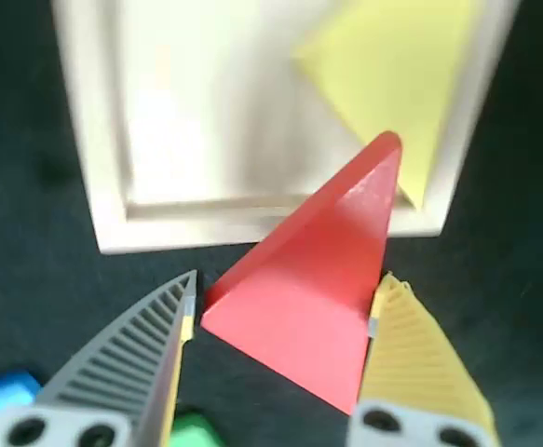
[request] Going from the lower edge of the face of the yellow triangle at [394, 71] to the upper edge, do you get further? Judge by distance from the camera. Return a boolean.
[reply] false
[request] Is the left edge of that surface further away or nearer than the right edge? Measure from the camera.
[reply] nearer
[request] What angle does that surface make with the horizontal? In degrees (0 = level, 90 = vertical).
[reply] 1 degree
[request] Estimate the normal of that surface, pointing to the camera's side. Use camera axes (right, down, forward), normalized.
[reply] [0.15, 0.45, -0.88]
